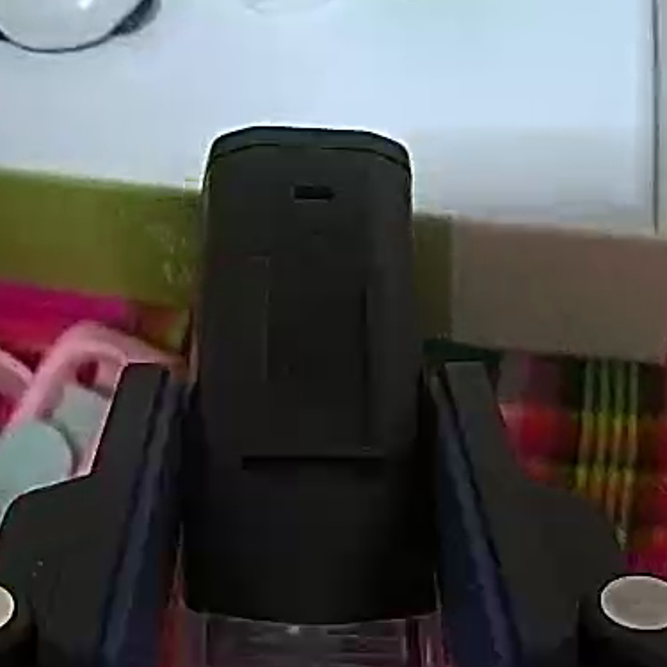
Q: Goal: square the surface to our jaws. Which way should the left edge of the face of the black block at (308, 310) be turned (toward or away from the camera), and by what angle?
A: Turn it toward the camera by 2 degrees.
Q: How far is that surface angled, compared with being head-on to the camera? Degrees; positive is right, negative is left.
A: -1
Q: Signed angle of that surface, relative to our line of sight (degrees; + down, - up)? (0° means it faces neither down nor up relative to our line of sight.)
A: -29
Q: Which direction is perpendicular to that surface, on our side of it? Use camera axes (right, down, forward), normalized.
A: [0.01, -0.47, -0.88]
